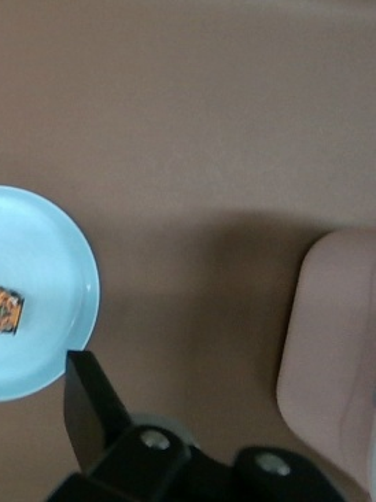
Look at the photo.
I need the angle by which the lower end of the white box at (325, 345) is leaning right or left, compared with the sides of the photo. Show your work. Ends: lower (315, 475); upper (336, 225)
Result: left by 5°
